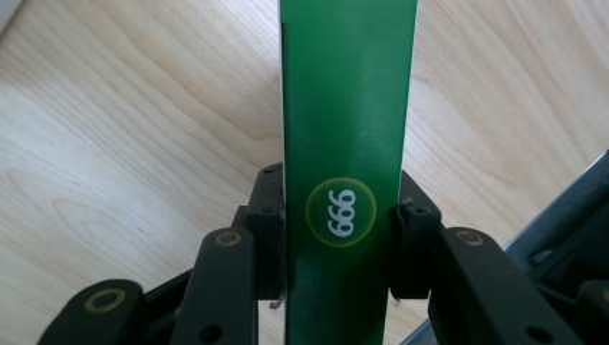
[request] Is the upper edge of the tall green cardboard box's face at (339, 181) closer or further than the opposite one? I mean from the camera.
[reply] Closer.
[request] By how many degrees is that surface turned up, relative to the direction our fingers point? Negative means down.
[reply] 4
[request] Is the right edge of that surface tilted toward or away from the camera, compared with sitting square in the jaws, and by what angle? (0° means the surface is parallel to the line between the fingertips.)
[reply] 0°.
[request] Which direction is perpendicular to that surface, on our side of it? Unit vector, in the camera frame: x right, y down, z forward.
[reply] (0.01, 0.25, -0.97)
